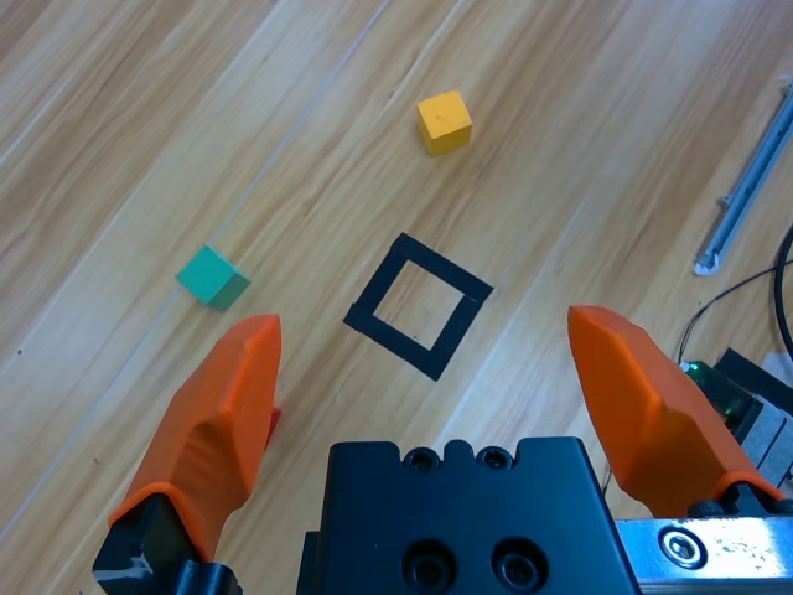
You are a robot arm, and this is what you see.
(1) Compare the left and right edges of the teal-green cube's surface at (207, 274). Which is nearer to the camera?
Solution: right
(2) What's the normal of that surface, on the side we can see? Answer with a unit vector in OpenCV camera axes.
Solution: (-0.07, -0.19, -0.98)
